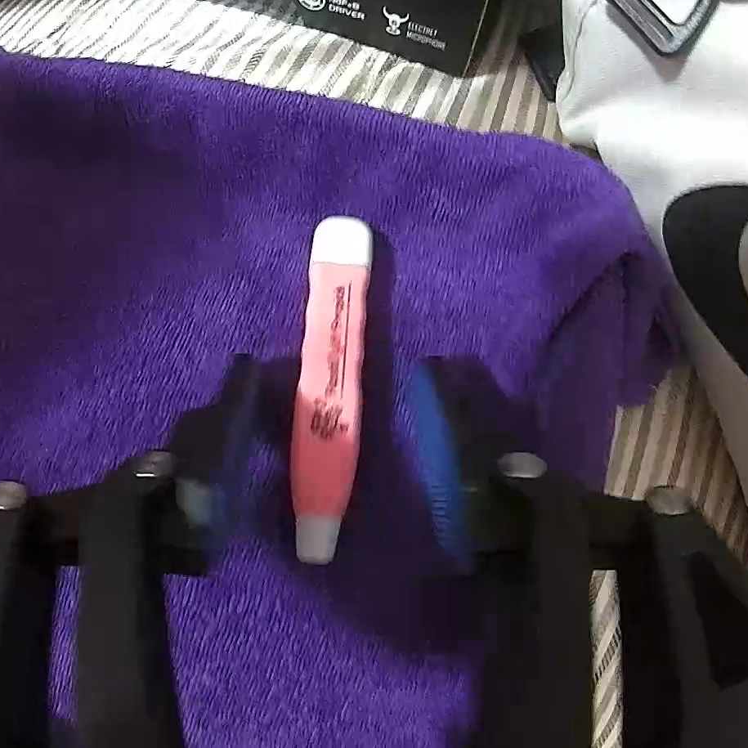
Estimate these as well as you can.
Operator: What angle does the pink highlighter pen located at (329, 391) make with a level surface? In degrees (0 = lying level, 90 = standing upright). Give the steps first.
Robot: Ends: upper (342, 216); lower (316, 564)
Axis, lower to upper (right, down, forward): [0.05, -0.98, 0.19]
Up: [0.09, -0.21, -0.97]
Result: 1 deg.
